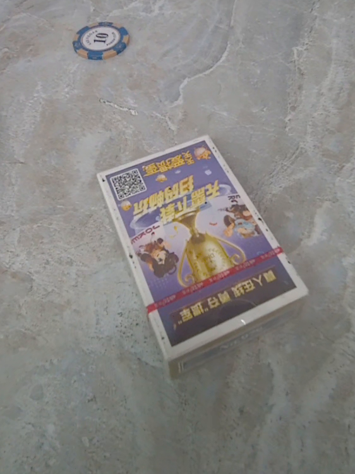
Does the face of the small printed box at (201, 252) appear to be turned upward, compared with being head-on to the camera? yes
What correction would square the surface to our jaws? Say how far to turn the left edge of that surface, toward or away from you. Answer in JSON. {"turn": "toward", "degrees": 2}
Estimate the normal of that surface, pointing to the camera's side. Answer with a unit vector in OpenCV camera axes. x=-0.03, y=-0.53, z=-0.85
